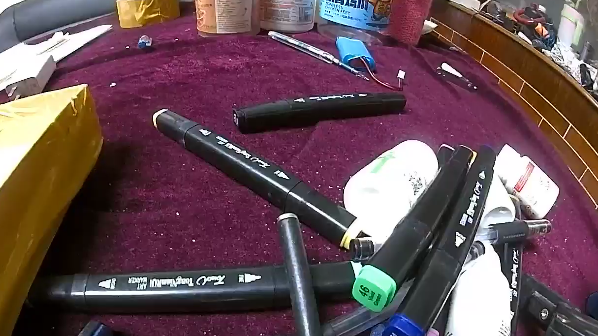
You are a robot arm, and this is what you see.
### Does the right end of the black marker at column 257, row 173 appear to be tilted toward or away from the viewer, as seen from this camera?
toward the viewer

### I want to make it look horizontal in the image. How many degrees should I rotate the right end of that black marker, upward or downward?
turn it upward by 31°

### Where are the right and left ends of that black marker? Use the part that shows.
column 356, row 238 and column 153, row 115

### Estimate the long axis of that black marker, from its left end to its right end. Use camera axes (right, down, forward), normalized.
x=0.81, y=0.46, z=-0.36

